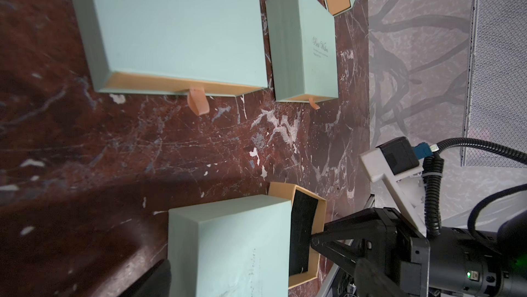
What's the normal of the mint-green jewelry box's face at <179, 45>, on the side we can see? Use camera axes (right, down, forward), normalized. (0.77, 0.00, -0.64)
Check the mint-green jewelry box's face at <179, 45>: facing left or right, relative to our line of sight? Right
